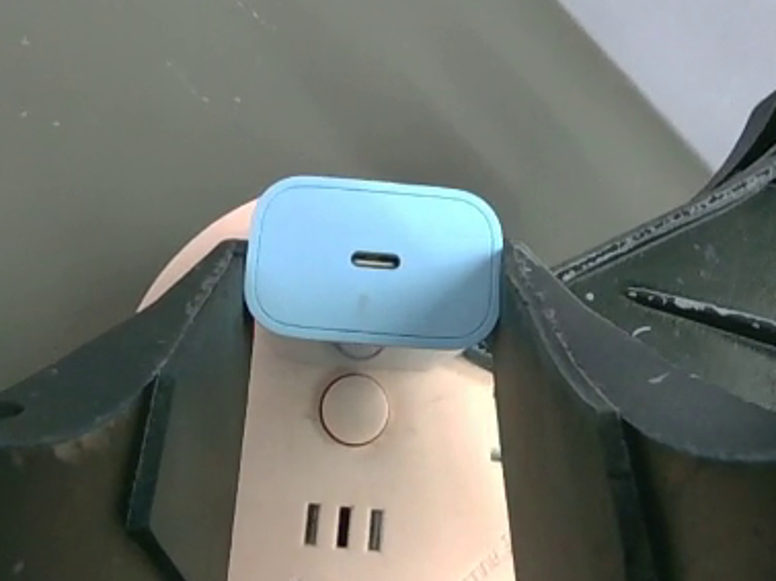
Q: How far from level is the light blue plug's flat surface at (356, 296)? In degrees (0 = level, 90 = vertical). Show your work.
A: Normal (right, down, forward): x=0.03, y=-0.05, z=-1.00
Up: x=0.56, y=-0.42, z=-0.71
Result: 42°
